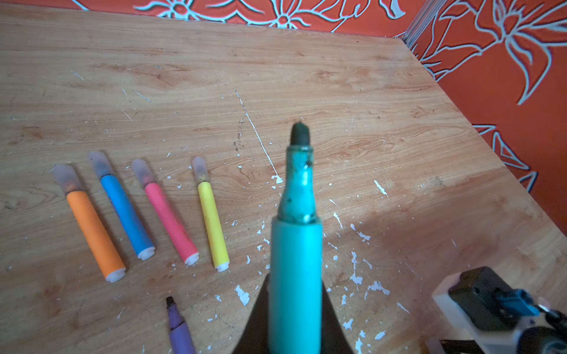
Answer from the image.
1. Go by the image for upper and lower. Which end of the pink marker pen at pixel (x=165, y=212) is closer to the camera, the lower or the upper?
the lower end
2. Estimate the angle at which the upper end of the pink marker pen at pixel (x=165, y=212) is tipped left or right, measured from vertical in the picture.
left by 30 degrees
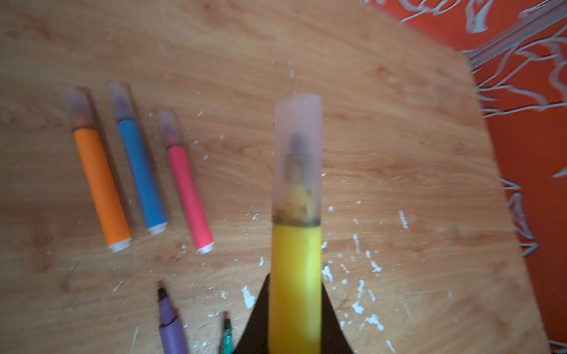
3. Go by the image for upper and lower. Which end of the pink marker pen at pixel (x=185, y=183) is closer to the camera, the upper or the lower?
the lower end
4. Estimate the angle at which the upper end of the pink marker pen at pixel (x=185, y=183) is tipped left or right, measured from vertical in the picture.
left by 17 degrees
